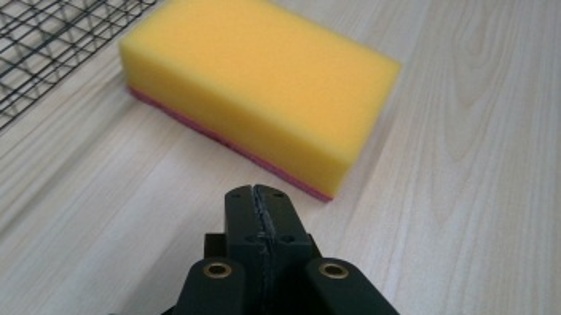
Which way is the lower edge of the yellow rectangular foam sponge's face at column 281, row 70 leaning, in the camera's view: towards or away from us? towards
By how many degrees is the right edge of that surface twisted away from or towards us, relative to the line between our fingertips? away by 7 degrees
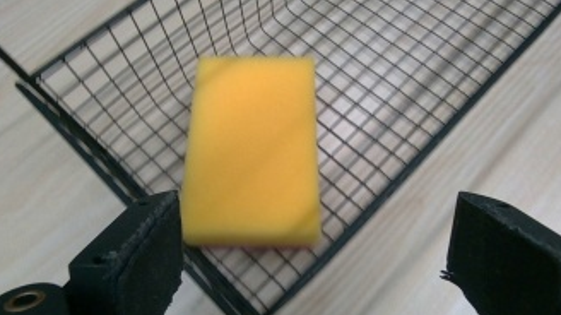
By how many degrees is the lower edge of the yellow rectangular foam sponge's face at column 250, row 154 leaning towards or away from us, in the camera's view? towards by 26 degrees
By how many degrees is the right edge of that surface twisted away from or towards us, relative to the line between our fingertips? towards by 2 degrees
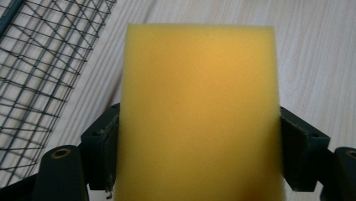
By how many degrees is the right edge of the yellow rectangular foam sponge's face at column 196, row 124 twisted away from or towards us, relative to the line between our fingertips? away by 1 degree
